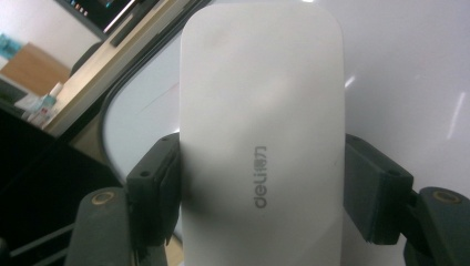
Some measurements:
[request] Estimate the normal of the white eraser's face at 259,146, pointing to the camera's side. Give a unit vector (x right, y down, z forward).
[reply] (-0.02, -0.02, -1.00)
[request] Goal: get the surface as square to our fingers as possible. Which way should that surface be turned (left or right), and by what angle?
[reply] turn it right by 1°
